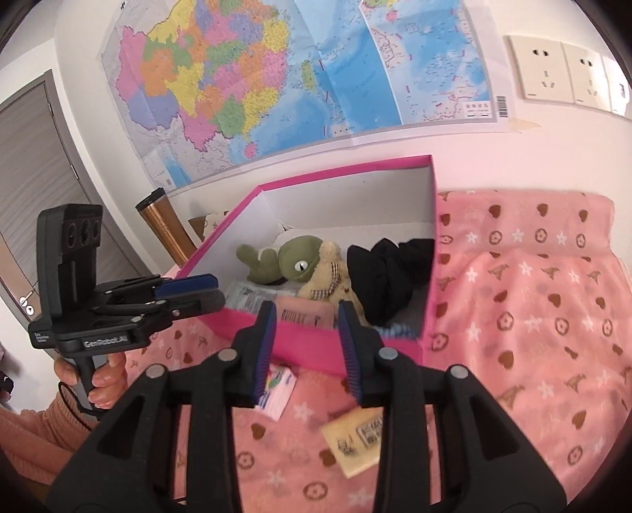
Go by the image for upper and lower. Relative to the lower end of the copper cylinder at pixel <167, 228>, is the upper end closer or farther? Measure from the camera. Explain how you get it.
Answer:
Ends: upper <148, 193>; lower <188, 261>
Axis, lower to upper (right, down, forward): [-0.26, -0.76, -0.59]
Result: Closer.
